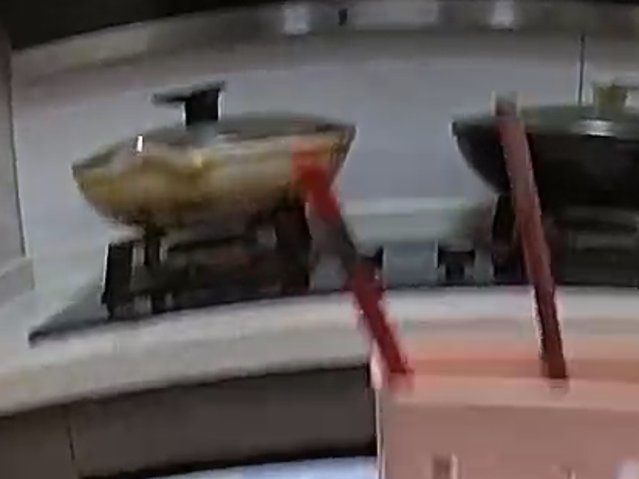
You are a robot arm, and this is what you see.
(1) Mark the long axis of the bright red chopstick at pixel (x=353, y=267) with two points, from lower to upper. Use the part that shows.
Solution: (x=403, y=380) and (x=302, y=156)
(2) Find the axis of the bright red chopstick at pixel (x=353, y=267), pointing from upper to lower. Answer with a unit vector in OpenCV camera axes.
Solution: [0.39, 0.86, 0.31]
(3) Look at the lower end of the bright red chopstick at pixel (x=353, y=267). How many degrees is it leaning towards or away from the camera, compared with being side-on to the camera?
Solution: 21° away from the camera.
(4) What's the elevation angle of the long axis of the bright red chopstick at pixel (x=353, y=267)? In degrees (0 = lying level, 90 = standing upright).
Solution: 66°.
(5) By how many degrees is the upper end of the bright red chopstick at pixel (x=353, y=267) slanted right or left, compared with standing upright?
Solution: 21° left.
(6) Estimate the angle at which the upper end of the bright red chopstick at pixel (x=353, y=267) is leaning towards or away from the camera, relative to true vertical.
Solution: 14° towards the camera.
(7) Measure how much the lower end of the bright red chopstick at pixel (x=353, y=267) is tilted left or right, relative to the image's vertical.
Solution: 24° right.
